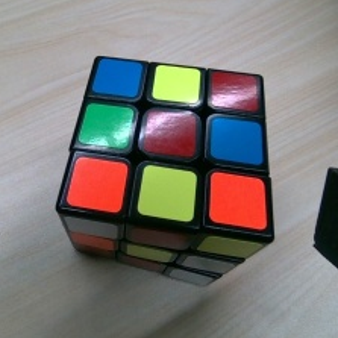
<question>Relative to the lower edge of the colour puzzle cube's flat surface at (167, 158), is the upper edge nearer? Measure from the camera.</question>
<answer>no</answer>
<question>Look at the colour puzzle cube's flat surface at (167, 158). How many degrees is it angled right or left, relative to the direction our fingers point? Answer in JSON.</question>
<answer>{"direction": "left", "degrees": 1}</answer>
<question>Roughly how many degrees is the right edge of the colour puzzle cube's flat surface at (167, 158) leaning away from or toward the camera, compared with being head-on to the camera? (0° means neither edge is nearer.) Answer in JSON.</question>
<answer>{"direction": "away", "degrees": 7}</answer>
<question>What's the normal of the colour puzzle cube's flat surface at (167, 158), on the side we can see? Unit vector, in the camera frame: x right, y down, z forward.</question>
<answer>(0.11, -0.44, -0.89)</answer>
